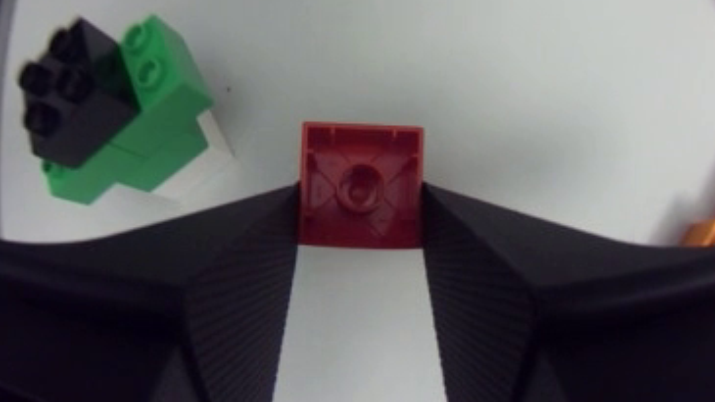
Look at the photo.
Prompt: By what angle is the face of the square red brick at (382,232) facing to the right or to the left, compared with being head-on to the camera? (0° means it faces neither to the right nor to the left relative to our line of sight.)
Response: 1 degree to the left

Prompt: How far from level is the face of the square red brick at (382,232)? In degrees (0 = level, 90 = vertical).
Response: 12 degrees

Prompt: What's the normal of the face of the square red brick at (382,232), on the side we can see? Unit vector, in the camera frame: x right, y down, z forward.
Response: [-0.08, -0.02, -1.00]

